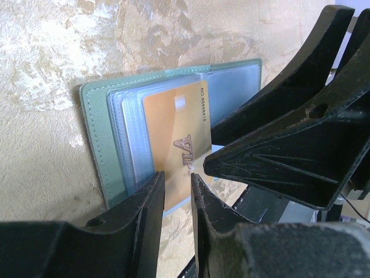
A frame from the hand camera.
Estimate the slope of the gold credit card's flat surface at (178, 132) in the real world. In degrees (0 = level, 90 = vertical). 7°
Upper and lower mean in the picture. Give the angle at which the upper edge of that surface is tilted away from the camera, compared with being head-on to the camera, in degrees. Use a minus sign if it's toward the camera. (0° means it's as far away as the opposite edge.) -14
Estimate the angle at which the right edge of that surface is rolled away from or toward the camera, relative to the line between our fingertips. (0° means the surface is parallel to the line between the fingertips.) 40° away
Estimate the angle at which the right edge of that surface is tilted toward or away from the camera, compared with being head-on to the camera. 40° away
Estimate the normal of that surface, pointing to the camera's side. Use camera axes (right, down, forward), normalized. [0.65, 0.21, -0.73]
